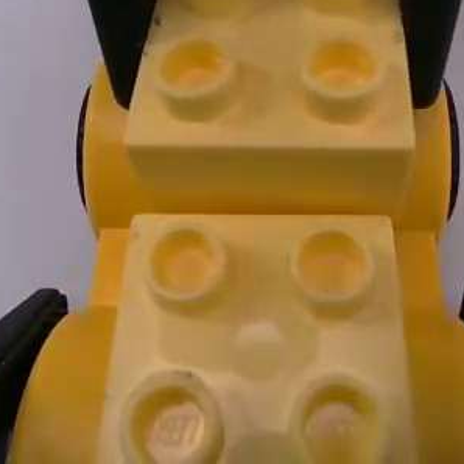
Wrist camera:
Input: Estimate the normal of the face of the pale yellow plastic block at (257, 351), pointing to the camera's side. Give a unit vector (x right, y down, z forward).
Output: x=-0.09, y=-0.37, z=-0.93
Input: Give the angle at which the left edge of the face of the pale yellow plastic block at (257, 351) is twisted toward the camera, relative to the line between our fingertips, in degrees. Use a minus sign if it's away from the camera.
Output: -2
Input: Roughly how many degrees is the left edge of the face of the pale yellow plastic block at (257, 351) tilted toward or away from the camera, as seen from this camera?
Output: away by 3°
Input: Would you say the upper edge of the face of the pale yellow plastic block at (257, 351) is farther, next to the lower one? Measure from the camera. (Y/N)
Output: Y
